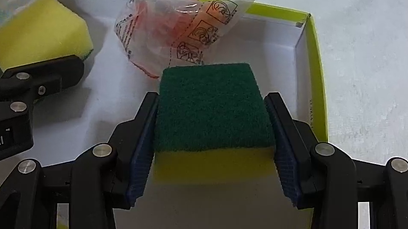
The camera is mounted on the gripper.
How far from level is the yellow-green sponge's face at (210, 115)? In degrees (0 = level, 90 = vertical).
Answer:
14 degrees.
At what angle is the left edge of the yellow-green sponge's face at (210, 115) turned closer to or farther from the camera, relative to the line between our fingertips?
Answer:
3 degrees farther.
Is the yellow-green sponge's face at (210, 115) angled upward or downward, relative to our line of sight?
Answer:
Up.
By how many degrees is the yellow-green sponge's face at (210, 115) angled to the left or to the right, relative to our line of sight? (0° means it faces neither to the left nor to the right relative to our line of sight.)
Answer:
3 degrees left.
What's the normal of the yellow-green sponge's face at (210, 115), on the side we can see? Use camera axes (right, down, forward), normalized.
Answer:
x=-0.06, y=-0.61, z=-0.79
